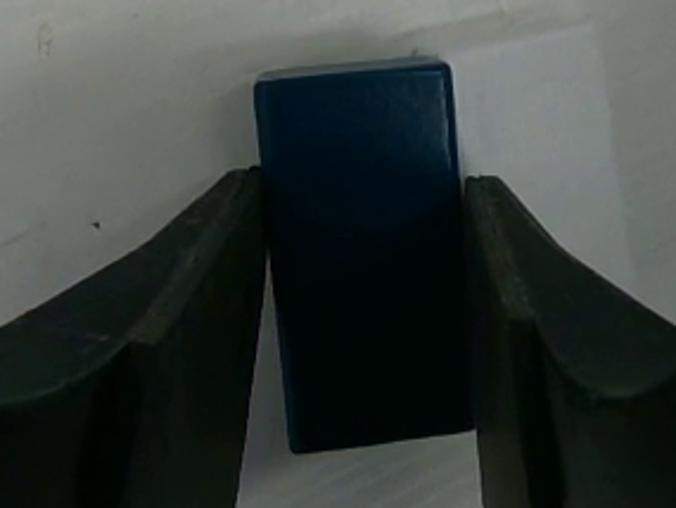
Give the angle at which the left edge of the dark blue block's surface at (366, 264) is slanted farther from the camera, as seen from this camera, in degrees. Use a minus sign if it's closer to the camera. -3
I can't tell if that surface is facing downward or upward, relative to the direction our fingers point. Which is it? Upward.
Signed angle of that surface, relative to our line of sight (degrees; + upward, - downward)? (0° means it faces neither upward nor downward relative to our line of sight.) -14
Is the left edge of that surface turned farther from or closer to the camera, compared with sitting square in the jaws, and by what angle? Closer to the camera by 5 degrees.
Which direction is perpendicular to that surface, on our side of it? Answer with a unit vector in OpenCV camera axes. (0.03, 0.23, -0.97)
